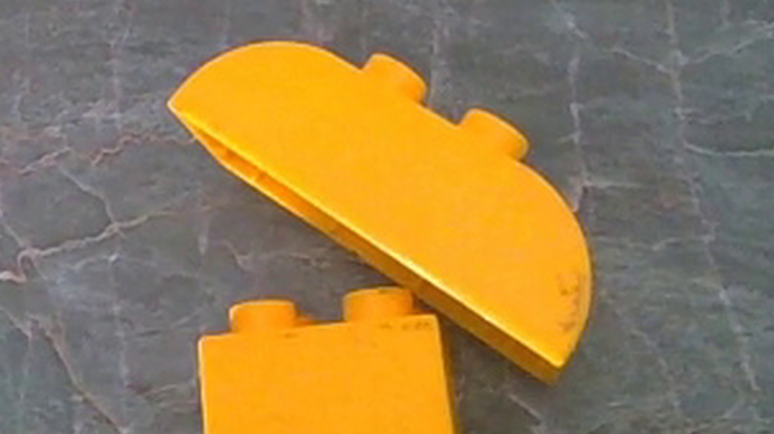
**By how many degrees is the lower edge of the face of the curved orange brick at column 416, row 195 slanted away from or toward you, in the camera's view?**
toward by 15°

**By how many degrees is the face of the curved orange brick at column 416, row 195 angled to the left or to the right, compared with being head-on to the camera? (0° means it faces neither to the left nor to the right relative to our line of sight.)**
left by 5°

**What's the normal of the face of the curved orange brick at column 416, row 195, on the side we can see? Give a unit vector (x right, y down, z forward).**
x=-0.10, y=-0.23, z=-0.97

